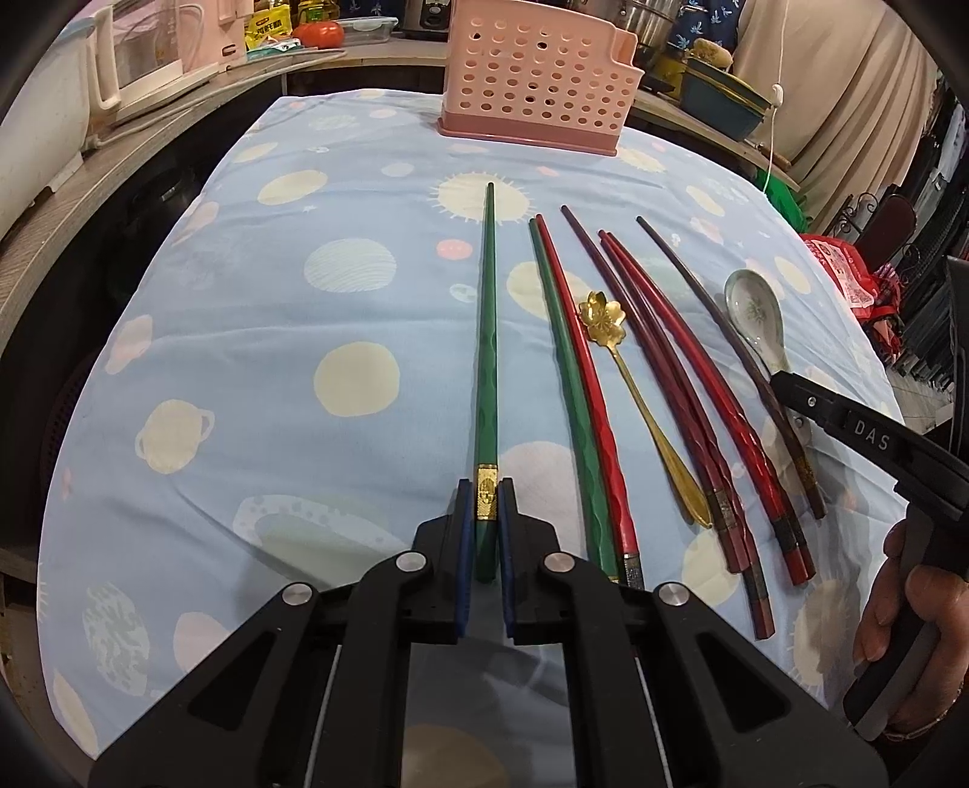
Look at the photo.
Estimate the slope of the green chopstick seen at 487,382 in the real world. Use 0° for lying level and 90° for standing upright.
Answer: 1°
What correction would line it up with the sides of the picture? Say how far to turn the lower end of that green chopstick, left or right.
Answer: turn it right by 1°
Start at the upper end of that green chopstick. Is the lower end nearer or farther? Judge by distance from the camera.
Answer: nearer
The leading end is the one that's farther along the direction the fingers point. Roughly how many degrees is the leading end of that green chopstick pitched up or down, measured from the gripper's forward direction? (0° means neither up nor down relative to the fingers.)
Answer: up by 43°
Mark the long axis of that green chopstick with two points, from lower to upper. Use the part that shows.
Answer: 485,582 and 489,183
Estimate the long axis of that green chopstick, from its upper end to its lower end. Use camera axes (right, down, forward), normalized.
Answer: (-0.01, 0.85, -0.53)
